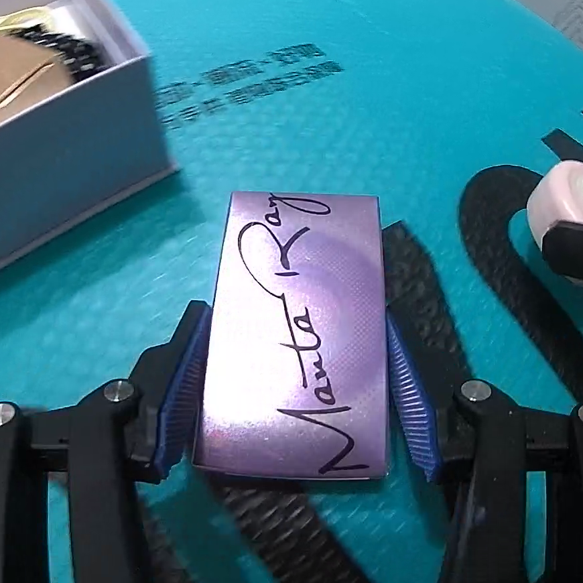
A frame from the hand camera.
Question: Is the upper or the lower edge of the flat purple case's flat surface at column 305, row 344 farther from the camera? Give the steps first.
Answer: Normal (right, down, forward): (0.03, -0.37, -0.93)
Result: Upper

